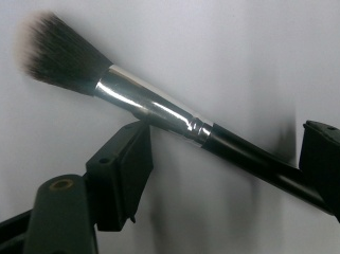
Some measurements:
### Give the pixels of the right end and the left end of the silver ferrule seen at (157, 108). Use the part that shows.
(208, 136) and (101, 76)

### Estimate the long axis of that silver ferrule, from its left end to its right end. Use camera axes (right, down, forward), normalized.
(0.87, 0.49, -0.03)

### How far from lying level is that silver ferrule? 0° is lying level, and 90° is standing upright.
3°

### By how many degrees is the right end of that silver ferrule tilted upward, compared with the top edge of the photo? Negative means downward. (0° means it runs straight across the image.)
-29

